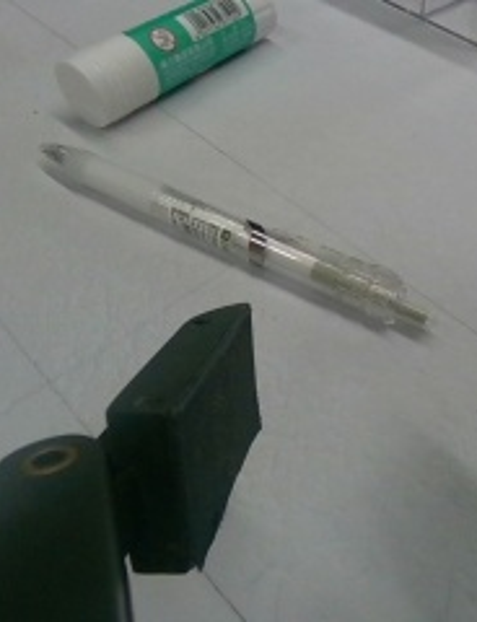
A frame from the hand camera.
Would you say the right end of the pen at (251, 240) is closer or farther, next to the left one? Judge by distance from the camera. Closer
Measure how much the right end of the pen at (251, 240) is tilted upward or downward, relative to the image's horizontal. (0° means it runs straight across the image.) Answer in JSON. {"direction": "down", "degrees": 22}
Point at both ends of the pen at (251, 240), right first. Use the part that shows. (431, 314) and (39, 154)
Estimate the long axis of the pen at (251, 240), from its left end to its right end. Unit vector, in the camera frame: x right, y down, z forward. x=0.81, y=0.37, z=-0.45
